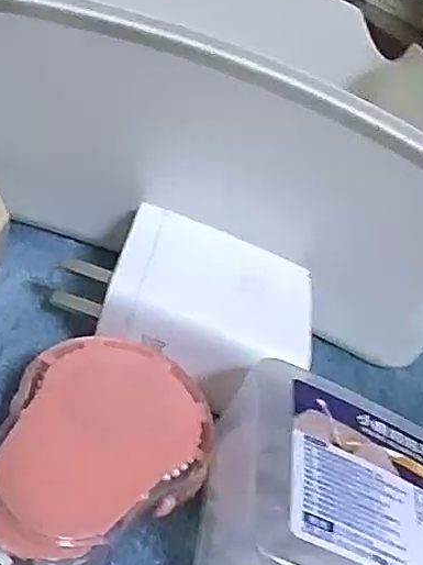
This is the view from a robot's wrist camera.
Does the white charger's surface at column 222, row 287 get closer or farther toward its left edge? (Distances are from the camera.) Closer
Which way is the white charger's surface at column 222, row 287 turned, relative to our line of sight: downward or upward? Up
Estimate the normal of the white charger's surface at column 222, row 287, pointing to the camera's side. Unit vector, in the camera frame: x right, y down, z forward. x=0.34, y=-0.76, z=-0.56
